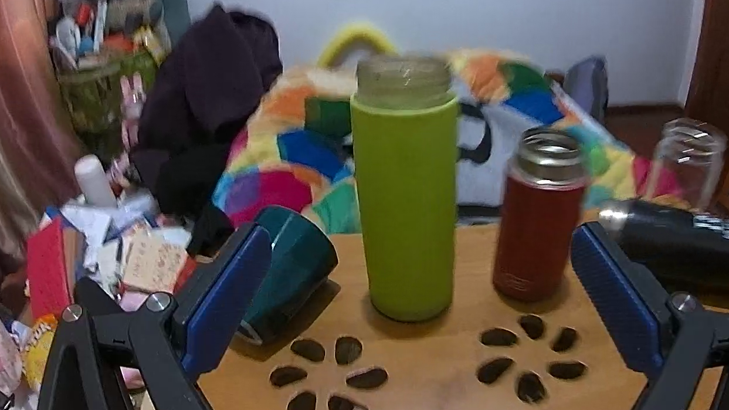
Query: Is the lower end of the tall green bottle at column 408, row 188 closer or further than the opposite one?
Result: further
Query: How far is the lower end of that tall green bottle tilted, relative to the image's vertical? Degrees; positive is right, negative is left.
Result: 2
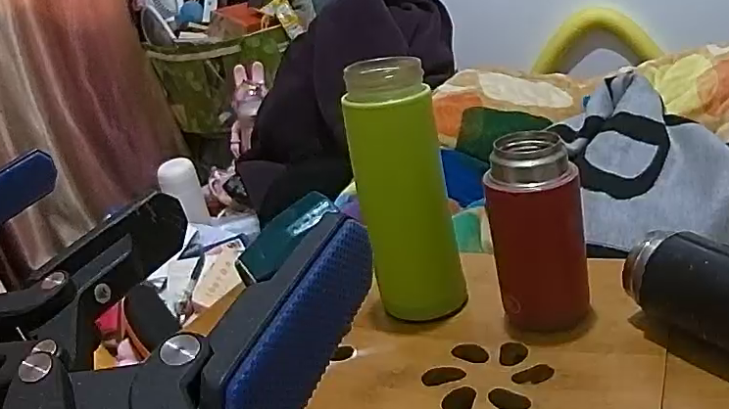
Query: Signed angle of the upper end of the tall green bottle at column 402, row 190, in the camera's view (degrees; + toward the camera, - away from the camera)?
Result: 20
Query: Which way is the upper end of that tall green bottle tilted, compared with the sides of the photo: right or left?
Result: left
